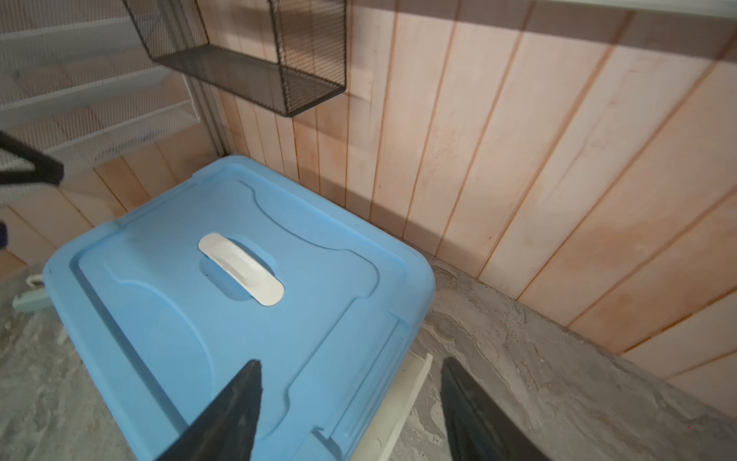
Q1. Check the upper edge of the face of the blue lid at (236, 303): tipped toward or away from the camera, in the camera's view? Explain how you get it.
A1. Normal (right, down, forward): [0.06, -0.68, -0.73]
Result: Away from the camera

